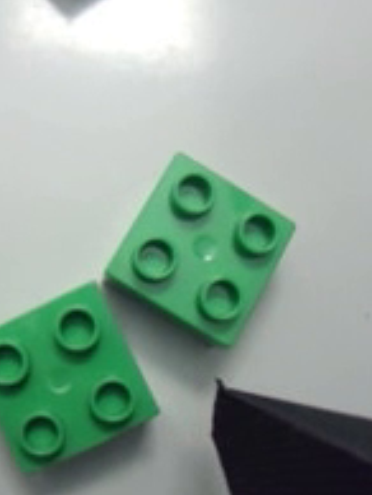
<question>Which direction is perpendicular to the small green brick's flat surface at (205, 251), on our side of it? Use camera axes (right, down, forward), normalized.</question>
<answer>[0.16, -0.13, -0.98]</answer>
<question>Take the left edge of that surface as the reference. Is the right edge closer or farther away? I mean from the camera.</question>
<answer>farther away</answer>
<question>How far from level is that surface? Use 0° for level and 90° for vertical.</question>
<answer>1 degree</answer>
